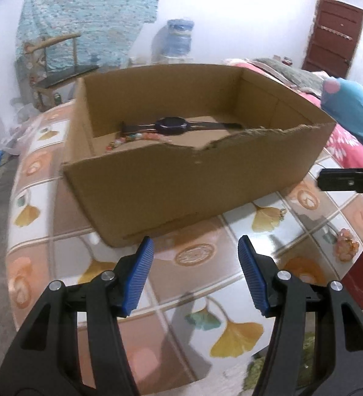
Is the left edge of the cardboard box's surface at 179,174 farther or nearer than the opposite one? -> Nearer.
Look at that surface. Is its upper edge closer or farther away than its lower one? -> Closer.
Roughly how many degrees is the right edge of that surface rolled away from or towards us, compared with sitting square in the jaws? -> 25 degrees away from us.
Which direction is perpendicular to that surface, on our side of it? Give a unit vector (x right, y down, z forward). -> (0.39, 0.75, -0.53)
